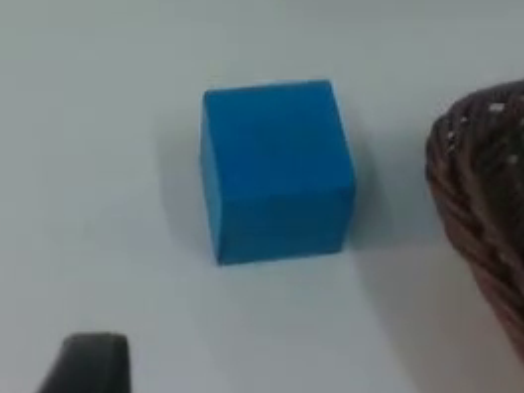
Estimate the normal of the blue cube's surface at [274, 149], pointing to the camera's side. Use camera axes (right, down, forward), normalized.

[0.07, -0.55, -0.83]

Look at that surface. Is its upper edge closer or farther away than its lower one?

Farther away

